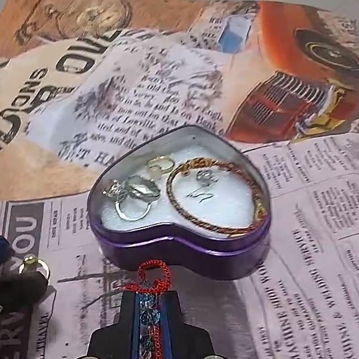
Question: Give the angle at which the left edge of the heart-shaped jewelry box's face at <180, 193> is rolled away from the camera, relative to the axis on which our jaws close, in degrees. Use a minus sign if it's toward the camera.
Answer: 4

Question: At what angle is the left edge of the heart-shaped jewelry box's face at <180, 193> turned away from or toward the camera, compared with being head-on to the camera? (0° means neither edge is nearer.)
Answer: toward the camera by 2 degrees

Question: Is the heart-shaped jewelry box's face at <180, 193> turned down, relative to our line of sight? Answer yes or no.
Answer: no

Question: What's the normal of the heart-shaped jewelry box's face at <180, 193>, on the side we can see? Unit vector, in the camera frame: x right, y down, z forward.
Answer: (0.02, -0.74, -0.67)

